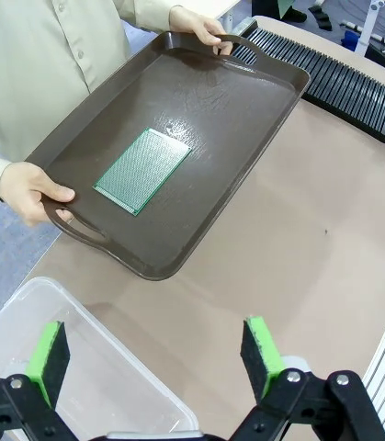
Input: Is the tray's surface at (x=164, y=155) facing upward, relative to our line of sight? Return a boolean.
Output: True
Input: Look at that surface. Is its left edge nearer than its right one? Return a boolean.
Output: False
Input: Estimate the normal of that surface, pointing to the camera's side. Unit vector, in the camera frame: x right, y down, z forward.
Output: (-0.09, -0.39, -0.91)
